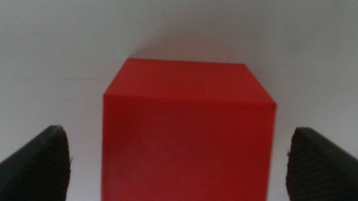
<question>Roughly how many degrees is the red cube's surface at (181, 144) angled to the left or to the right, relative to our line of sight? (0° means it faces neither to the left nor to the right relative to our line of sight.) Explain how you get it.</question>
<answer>Normal (right, down, forward): (0.05, 0.28, -0.96)
Result: Right by 3 degrees.</answer>
